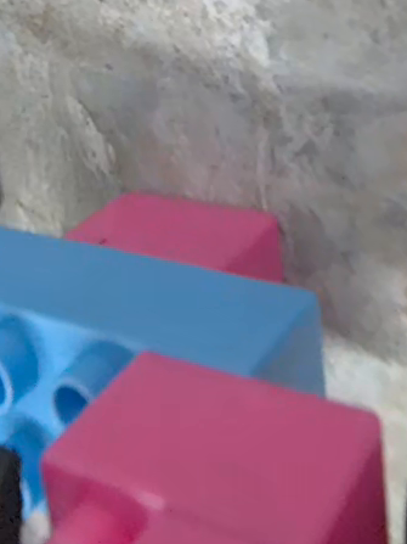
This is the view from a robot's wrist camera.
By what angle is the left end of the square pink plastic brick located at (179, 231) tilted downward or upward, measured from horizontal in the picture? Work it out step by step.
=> Ends: left (69, 214); right (287, 248)
Result: up by 9°
